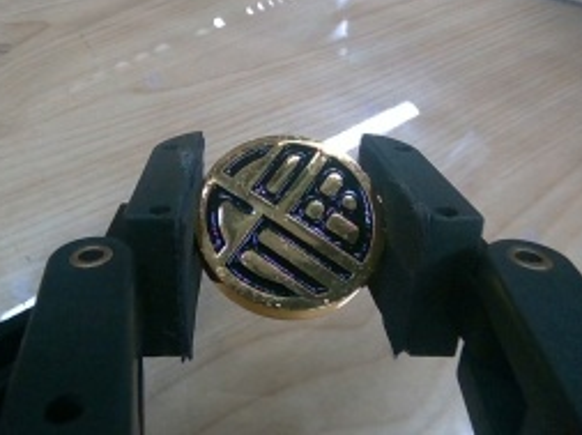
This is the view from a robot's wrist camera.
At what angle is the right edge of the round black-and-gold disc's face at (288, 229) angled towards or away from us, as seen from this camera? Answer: 1 degree towards us
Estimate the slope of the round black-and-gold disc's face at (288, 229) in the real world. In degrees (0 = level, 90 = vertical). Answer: 14 degrees
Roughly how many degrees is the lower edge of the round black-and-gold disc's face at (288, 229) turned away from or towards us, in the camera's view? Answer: 15 degrees towards us
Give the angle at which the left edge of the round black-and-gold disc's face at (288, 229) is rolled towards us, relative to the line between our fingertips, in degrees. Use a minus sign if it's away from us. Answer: -7
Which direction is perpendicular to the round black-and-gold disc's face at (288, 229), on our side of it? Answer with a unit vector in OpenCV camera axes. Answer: (-0.01, -0.29, -0.96)
